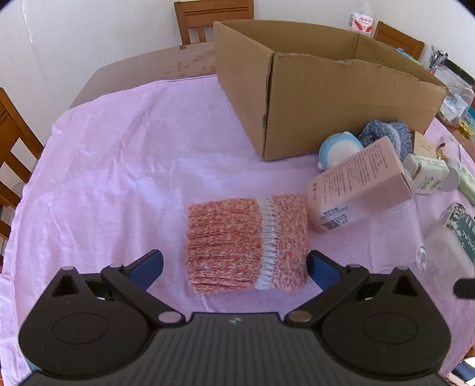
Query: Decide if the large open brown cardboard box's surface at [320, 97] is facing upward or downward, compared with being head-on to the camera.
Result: Down
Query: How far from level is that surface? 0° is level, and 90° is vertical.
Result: 89°
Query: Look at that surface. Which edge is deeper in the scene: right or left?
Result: Right
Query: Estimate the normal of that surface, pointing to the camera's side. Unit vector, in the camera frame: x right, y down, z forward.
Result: x=0.22, y=0.79, z=-0.57
